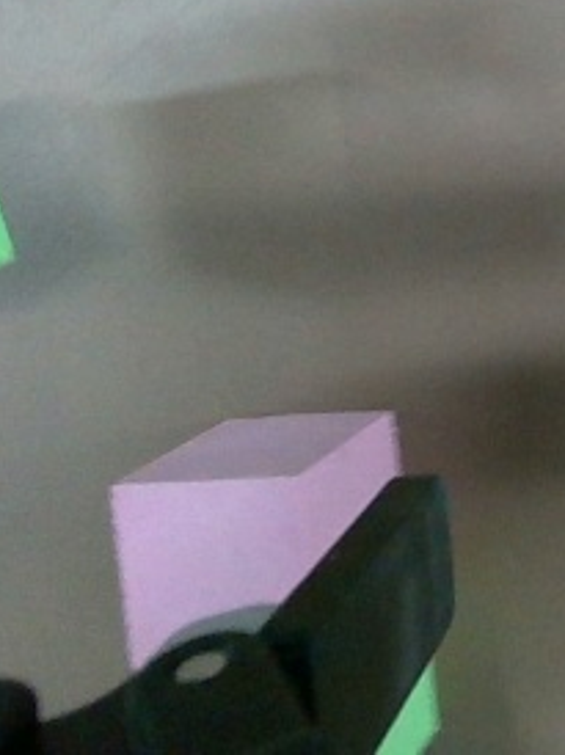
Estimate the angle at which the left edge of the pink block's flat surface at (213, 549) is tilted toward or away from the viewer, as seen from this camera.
32 degrees away

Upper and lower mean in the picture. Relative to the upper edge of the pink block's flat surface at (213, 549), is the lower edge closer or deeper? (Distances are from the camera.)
deeper

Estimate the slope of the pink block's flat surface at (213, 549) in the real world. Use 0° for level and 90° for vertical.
6 degrees

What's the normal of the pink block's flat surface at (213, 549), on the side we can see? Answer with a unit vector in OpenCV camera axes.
x=-0.48, y=0.17, z=-0.86

